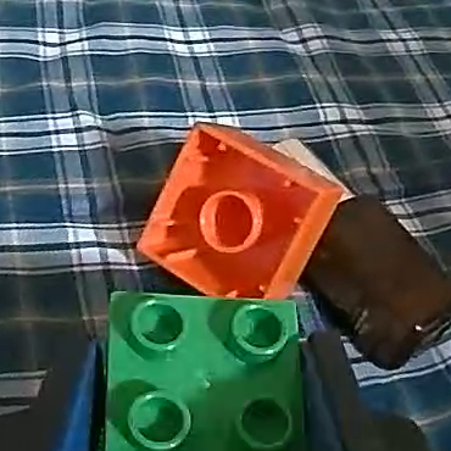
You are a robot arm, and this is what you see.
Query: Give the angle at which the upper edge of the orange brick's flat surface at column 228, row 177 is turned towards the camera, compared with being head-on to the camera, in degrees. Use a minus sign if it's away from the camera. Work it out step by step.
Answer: Normal (right, down, forward): x=-0.39, y=0.07, z=-0.92
Result: 1
